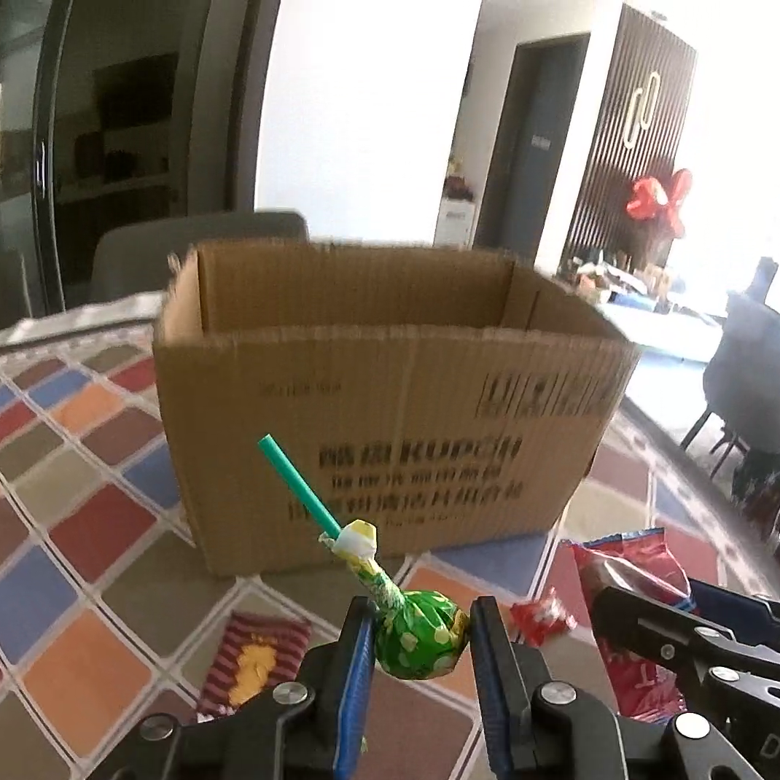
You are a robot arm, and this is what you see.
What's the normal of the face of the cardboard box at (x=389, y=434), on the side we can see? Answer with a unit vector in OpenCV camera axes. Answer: (0.23, 0.55, -0.80)
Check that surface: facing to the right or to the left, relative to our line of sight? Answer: To the right.
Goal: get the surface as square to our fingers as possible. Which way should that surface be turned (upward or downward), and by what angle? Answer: Turn it upward by 33 degrees.
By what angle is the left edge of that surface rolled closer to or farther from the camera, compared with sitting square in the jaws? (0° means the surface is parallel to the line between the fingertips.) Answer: Closer to the camera by 16 degrees.
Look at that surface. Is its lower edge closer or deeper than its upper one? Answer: Deeper.
